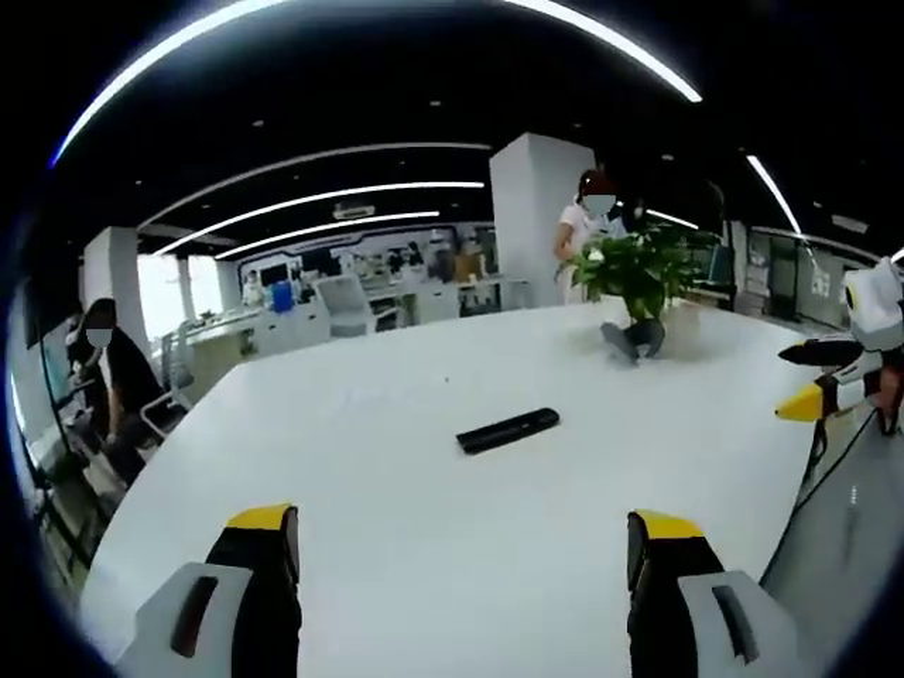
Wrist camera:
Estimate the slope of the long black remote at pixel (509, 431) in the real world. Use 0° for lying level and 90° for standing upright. 0 deg.
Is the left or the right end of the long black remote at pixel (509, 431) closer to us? The left end.
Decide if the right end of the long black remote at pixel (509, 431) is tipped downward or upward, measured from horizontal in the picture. Up.
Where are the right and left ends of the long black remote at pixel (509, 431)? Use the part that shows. (557, 413) and (460, 447)
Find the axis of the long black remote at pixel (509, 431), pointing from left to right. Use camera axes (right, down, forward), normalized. [0.94, -0.19, 0.30]
